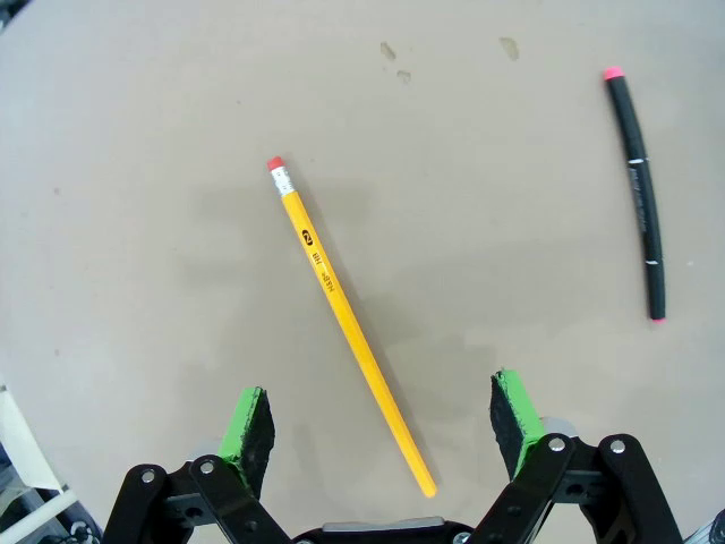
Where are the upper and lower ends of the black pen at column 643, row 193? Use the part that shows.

column 611, row 67 and column 657, row 322

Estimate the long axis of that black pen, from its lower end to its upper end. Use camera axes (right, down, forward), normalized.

x=-0.26, y=-0.95, z=-0.15

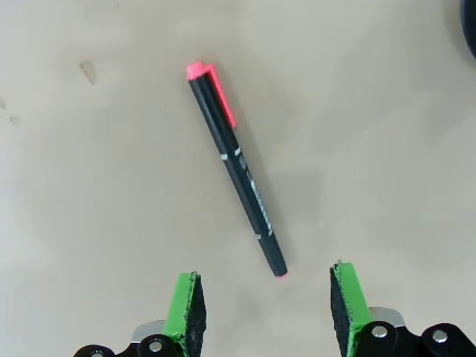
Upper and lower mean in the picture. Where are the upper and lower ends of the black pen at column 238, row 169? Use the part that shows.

column 196, row 62 and column 281, row 276

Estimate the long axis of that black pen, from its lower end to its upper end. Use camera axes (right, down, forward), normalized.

x=-0.35, y=-0.85, z=-0.38

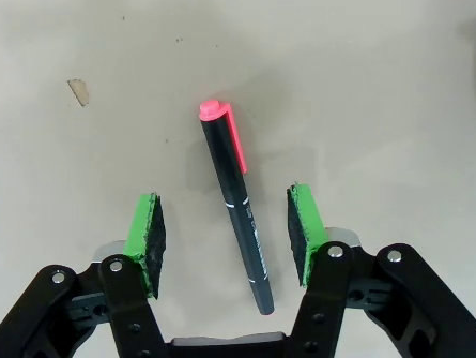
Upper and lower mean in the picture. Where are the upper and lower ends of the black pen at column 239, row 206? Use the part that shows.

column 211, row 99 and column 267, row 314

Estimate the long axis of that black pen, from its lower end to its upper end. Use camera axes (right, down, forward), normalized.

x=-0.21, y=-0.83, z=-0.52

